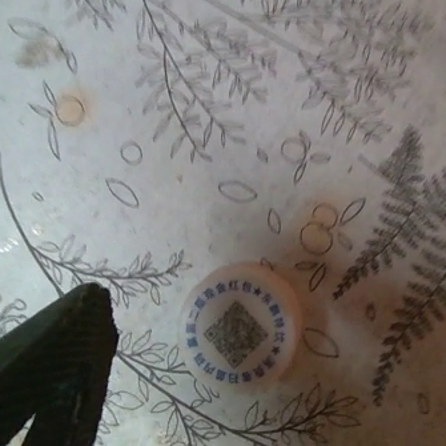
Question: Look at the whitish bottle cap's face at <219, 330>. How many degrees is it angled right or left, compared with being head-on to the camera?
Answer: Left by 10°

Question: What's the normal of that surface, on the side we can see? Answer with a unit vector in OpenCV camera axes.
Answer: [-0.16, 0.00, -0.99]

